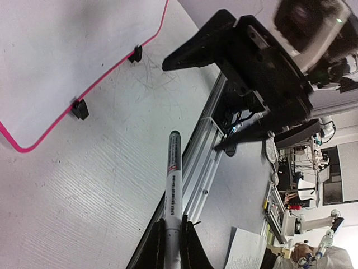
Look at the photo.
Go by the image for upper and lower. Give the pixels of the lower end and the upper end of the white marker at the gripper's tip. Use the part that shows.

(171, 268) and (176, 130)

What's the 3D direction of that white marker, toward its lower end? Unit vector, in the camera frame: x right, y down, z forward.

[-0.01, 0.55, -0.83]

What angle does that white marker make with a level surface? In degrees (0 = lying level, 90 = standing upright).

28°

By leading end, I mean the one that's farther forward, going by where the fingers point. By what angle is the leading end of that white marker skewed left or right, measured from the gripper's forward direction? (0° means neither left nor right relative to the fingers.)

Right by 2°

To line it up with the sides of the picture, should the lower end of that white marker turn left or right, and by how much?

Turn it right by 2°

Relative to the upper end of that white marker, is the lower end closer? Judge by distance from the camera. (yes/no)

Yes

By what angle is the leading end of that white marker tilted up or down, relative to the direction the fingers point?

Up by 7°

